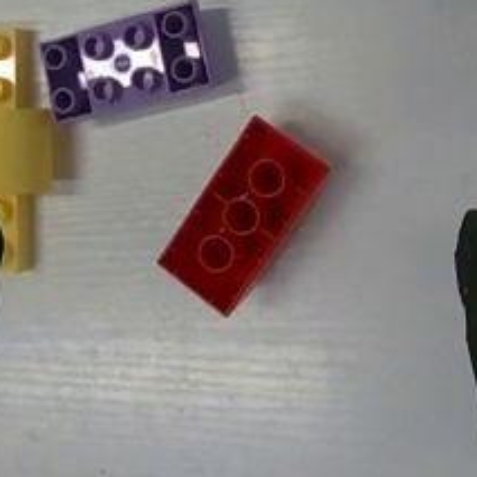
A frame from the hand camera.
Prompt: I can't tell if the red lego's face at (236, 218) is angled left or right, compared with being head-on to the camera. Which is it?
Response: left

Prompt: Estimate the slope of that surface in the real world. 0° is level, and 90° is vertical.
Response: 3 deg

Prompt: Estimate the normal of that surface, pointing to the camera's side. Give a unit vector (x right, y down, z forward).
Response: [-0.24, 0.12, -0.96]

